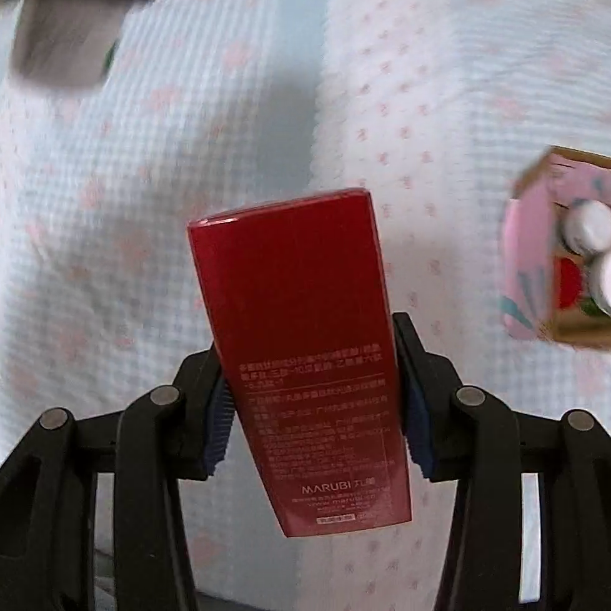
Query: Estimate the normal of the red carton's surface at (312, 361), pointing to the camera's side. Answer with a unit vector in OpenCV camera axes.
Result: (-0.06, 0.29, -0.96)
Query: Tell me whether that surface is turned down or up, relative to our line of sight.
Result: down
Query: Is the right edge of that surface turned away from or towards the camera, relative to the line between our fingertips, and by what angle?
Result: 2 deg towards
